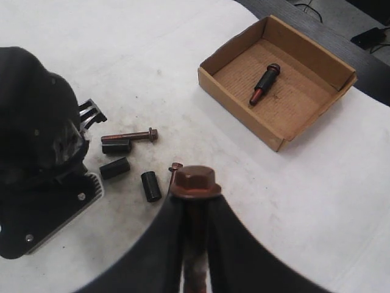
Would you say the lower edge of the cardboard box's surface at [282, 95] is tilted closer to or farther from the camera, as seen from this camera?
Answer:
closer
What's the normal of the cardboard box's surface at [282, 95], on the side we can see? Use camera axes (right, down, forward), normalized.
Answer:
(0.01, -0.41, -0.91)
